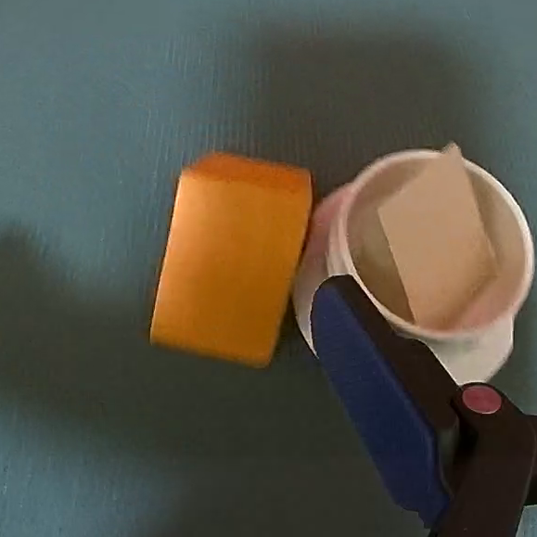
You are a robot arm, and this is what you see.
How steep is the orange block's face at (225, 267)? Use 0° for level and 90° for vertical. 45 degrees
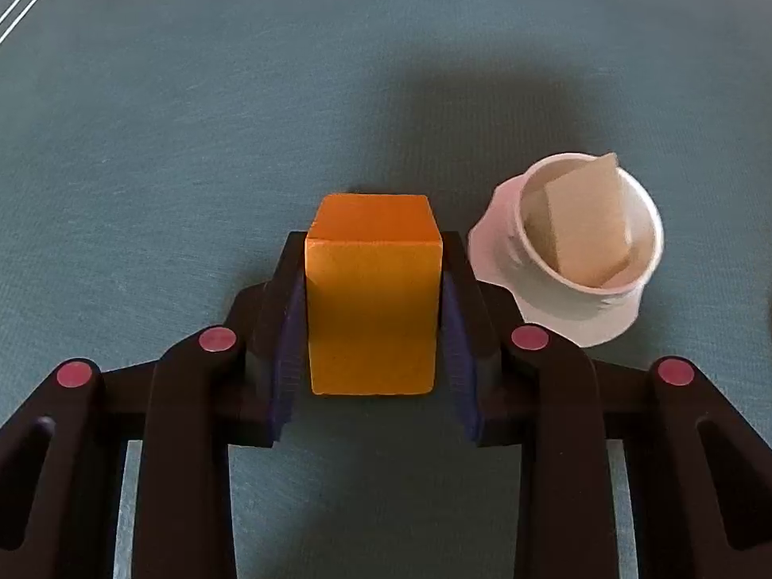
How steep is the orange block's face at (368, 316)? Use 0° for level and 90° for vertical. 46 degrees
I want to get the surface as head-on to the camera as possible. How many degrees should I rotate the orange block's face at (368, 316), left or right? turn it right by 6 degrees
